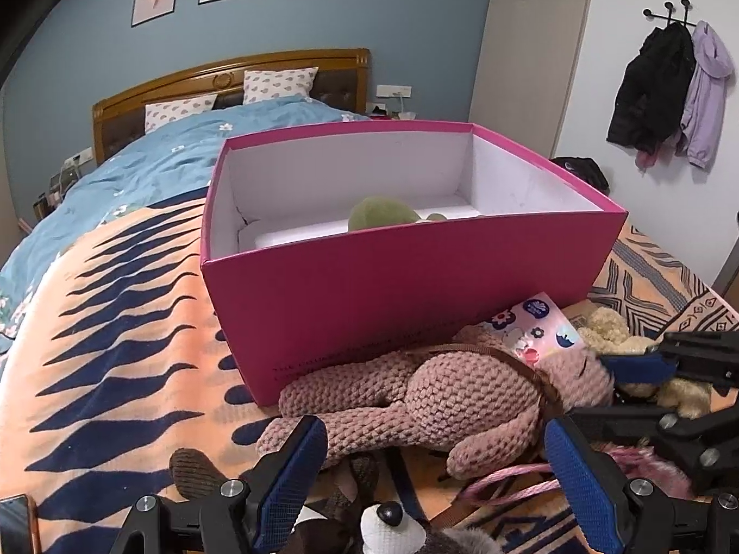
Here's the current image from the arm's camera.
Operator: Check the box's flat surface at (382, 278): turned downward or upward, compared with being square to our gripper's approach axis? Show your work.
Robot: Normal (right, down, forward): [0.34, 0.58, -0.74]
Fingers: [0.19, -0.11, 0.98]
Result: downward
